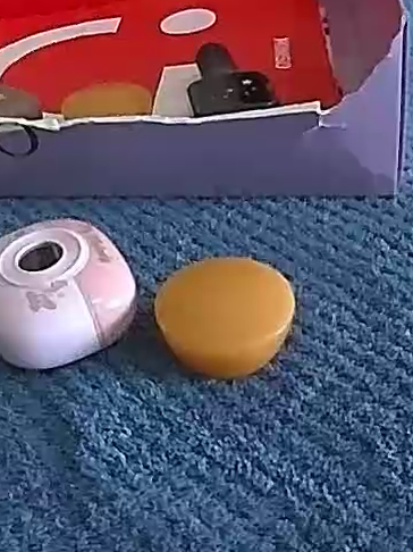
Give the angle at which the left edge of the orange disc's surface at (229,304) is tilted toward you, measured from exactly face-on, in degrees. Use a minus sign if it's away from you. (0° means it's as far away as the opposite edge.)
-5
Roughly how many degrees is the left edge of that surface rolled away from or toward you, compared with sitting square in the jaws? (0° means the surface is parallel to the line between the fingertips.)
7 degrees away.
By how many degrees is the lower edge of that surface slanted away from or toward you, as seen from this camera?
44 degrees toward.
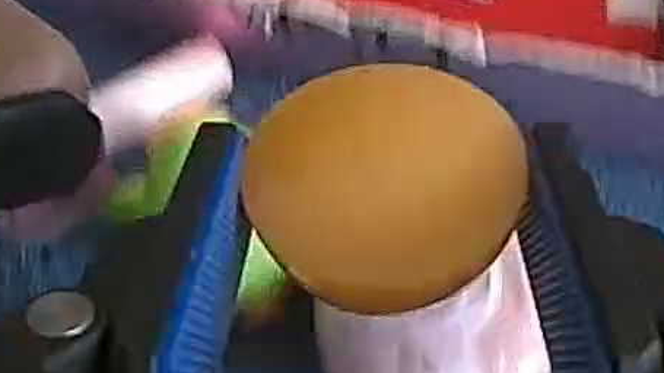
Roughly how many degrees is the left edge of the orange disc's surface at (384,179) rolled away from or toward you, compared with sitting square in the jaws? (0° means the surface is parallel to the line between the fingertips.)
9 degrees away.
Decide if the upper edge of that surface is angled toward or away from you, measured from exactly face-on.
Away.
